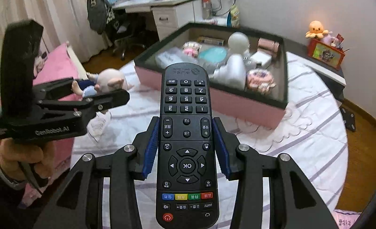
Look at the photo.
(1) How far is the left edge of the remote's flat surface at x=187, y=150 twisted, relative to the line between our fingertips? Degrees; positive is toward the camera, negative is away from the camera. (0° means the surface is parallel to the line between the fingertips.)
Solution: 2
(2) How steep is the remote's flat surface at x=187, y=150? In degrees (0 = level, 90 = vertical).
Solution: 16 degrees
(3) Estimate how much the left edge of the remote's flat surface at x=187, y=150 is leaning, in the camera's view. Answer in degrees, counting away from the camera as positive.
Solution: -3
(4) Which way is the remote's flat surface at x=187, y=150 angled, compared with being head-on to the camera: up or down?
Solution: Up
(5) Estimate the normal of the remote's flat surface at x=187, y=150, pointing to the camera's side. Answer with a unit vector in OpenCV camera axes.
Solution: x=0.05, y=-0.39, z=-0.92
